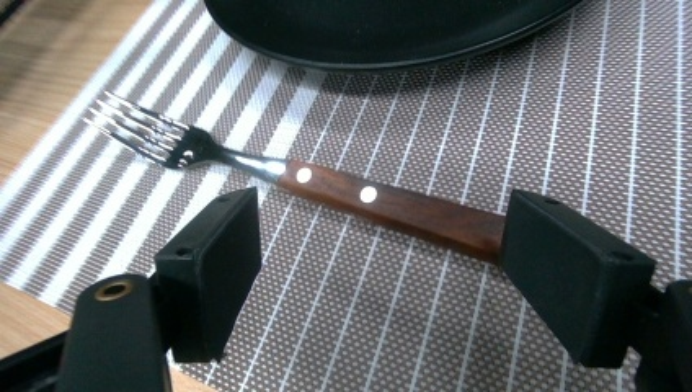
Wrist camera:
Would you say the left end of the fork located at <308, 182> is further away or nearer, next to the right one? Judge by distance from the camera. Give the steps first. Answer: Ends: left <86, 115>; right <503, 240>
Axis, right to left (right, down, forward): [-0.87, -0.26, 0.43]
Result: further away
